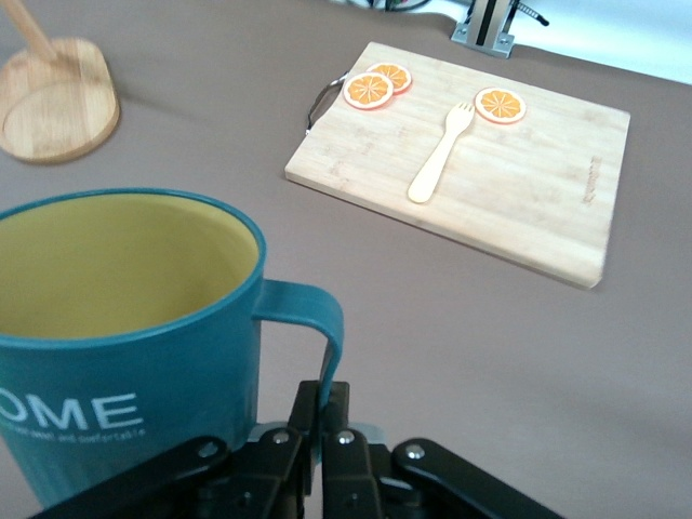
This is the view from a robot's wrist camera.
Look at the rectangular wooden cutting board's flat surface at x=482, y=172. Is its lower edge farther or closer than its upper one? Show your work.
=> Normal (right, down, forward): [-0.01, -0.47, -0.88]
Result: Closer
